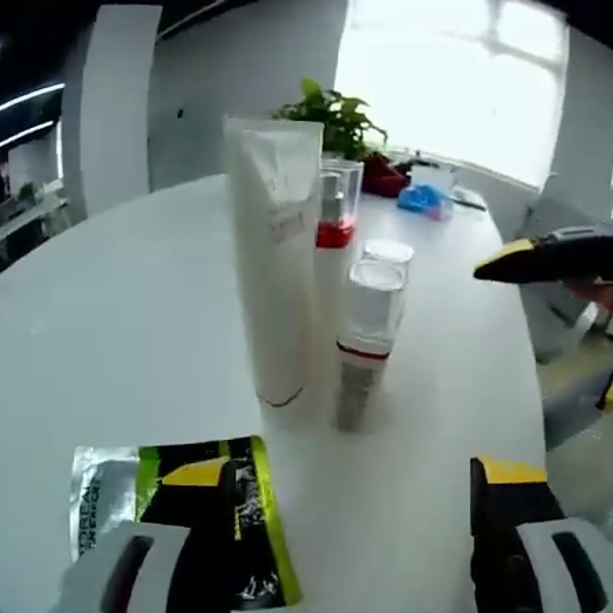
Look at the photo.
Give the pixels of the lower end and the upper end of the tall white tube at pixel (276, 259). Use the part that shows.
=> (283, 406) and (281, 115)
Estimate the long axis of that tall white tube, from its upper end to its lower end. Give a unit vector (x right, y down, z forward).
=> (-0.02, 0.86, 0.51)
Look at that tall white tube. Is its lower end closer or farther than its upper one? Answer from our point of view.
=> Farther
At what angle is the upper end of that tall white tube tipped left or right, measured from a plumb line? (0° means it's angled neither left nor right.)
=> 0°
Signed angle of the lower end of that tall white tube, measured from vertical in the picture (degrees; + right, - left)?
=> 0
